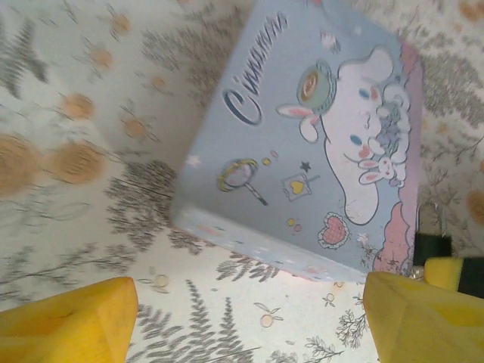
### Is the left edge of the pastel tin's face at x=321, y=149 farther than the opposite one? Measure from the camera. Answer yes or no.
No

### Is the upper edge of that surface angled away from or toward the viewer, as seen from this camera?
Away from the viewer

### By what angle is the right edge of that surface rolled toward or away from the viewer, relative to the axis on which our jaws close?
20 degrees away from the viewer

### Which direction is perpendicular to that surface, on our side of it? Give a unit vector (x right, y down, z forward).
[0.32, -0.29, -0.90]

